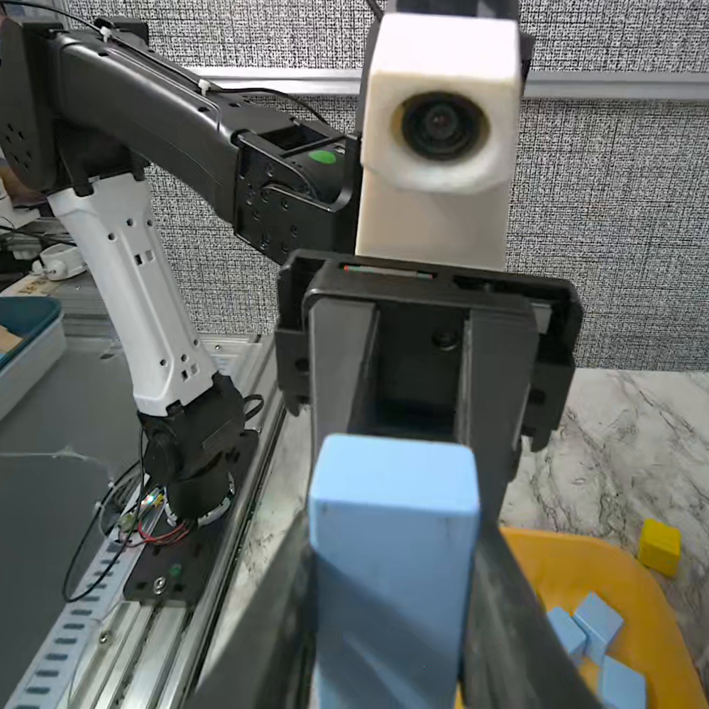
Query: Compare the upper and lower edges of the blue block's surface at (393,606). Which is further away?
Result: Lower
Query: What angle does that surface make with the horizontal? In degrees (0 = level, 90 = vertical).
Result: 79 degrees
